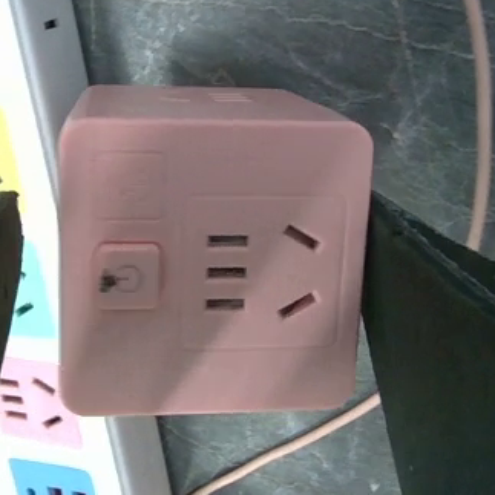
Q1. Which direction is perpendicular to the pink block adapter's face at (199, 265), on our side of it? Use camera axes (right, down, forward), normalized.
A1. (0.16, 0.33, -0.93)

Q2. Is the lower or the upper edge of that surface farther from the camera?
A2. lower

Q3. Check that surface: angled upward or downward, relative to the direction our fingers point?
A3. up

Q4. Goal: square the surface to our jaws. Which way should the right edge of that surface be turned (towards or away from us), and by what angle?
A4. turn it 5 deg towards us

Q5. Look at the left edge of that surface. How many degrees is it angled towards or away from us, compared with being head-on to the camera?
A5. 6 deg towards

